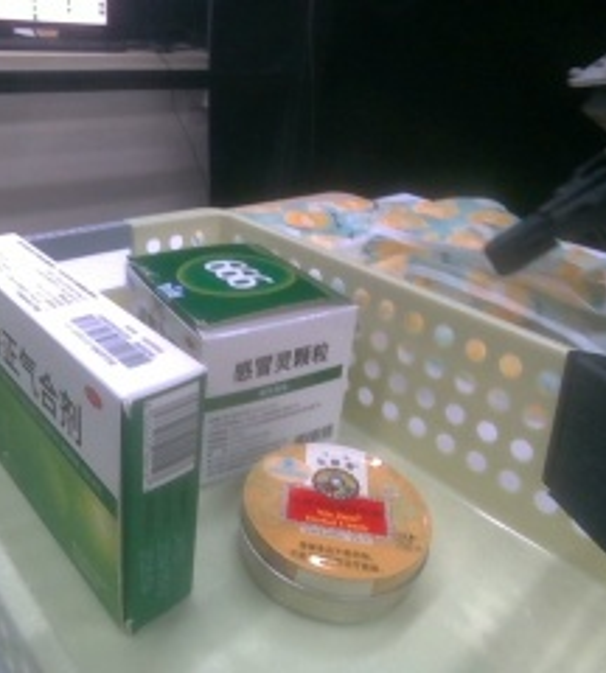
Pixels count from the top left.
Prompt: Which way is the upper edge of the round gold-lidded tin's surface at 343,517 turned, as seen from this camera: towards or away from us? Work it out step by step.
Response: Normal (right, down, forward): x=0.12, y=-0.85, z=-0.51
Result: Away from us

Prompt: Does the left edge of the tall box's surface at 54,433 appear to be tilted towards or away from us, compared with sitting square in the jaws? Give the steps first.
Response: Normal (right, down, forward): x=-0.67, y=0.23, z=-0.70
Line between the fingertips: x=0.99, y=0.00, z=0.16
Result: Away from us

